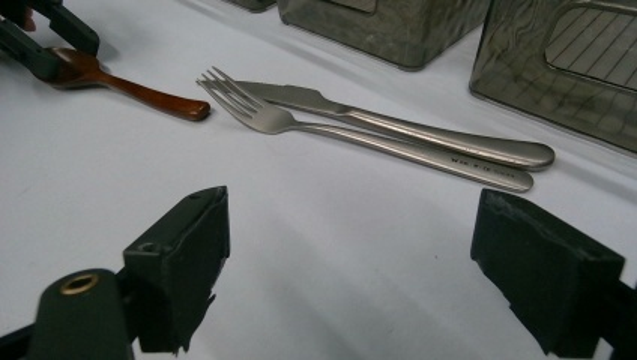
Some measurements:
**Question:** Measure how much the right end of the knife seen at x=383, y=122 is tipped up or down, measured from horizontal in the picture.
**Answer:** down by 15°

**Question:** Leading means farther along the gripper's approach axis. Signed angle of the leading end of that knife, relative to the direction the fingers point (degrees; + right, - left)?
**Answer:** -60

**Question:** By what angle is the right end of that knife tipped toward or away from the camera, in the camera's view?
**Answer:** toward by 20°

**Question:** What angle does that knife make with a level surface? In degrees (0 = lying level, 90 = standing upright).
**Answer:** 0°

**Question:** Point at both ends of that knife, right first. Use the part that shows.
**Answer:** x=550, y=167 and x=236, y=83

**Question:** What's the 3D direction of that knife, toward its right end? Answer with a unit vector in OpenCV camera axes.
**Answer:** (0.86, 0.32, -0.41)

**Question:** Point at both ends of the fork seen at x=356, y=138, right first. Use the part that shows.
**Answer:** x=533, y=183 and x=193, y=97

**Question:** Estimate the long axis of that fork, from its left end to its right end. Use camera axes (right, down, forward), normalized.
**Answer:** (0.89, 0.28, -0.37)

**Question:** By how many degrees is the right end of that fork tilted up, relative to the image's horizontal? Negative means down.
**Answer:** -14

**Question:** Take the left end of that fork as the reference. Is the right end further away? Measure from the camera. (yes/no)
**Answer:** no

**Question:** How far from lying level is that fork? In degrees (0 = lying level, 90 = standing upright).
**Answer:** 0°

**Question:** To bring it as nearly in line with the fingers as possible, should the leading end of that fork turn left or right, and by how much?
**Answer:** turn it right by 63°

